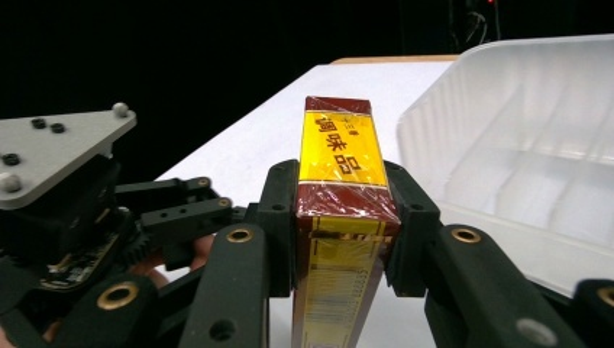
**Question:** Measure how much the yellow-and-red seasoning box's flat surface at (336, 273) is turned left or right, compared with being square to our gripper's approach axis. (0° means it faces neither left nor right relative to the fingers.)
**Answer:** 2 deg left

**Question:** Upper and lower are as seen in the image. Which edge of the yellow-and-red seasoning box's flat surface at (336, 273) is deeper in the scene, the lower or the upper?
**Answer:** the lower edge

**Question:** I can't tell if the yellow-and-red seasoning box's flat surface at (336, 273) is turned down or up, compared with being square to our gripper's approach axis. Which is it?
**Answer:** down

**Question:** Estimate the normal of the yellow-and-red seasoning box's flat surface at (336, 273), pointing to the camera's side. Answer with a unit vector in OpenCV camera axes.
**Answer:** [-0.03, 0.59, -0.81]

